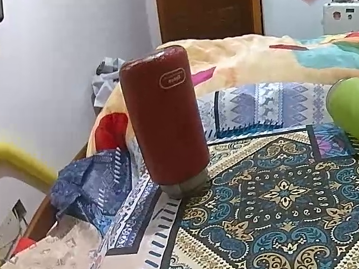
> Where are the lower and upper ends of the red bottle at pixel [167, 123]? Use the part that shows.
[185, 195] and [154, 50]
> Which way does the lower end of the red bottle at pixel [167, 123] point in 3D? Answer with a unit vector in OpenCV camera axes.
[0.23, 0.91, 0.34]
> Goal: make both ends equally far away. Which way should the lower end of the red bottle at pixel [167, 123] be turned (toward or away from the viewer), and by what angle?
Turn it 18 degrees toward the viewer.
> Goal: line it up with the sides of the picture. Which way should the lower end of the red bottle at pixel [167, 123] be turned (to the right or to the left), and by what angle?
Turn it 12 degrees left.
